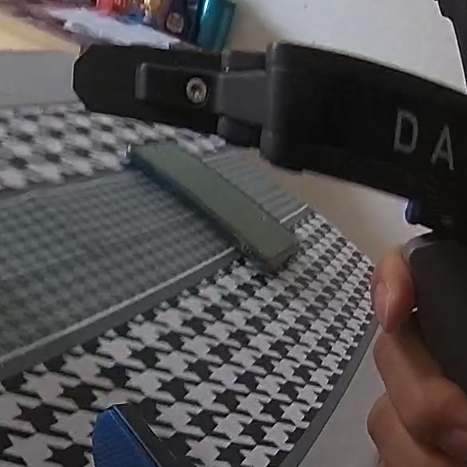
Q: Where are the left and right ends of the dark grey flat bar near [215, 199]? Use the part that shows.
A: [135, 141] and [290, 261]
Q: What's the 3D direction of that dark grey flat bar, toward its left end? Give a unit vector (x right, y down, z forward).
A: x=-0.78, y=-0.58, z=0.24
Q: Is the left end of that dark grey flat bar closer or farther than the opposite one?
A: Farther.
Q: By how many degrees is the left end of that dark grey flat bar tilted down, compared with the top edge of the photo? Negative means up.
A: -38
